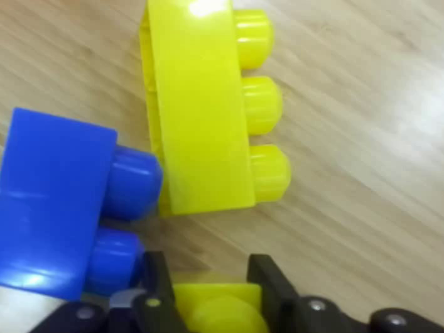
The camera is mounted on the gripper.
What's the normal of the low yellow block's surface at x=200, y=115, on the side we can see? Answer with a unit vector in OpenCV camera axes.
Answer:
[0.27, -0.08, -0.96]
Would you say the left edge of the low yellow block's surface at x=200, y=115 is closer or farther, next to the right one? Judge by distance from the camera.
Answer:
closer
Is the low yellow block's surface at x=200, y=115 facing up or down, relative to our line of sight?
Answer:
up
